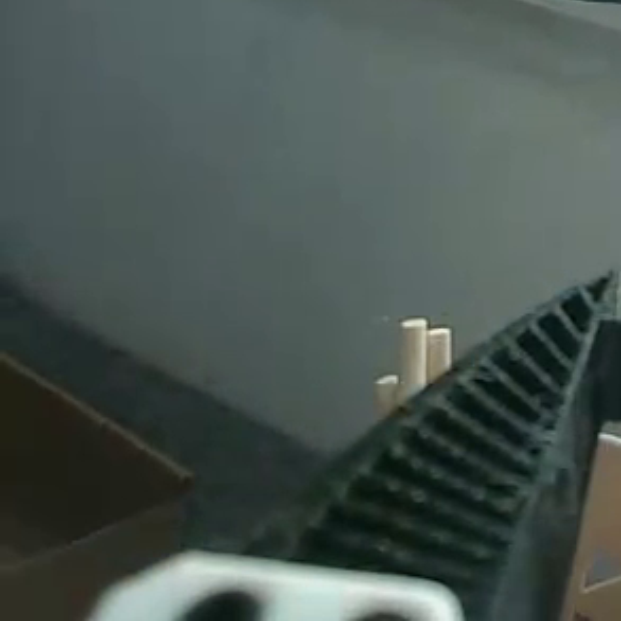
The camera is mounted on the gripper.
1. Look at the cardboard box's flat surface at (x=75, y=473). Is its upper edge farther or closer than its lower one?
Closer
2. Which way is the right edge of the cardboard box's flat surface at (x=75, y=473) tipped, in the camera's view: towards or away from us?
Towards
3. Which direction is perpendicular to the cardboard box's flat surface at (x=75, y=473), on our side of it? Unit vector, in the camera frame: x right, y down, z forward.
x=-0.70, y=0.13, z=-0.70
